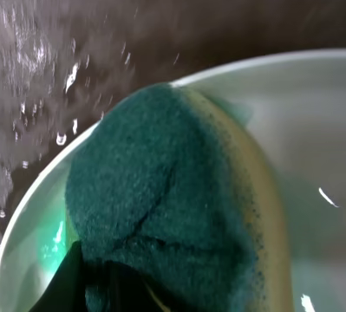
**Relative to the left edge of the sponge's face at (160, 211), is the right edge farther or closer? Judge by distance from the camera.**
Farther.

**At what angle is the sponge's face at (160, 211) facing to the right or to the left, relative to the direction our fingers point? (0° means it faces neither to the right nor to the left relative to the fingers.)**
4 degrees left.

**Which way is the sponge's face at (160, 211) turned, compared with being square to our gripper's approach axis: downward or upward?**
Up.

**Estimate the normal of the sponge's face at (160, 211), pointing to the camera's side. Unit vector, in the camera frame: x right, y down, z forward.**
(0.19, -0.04, -0.98)

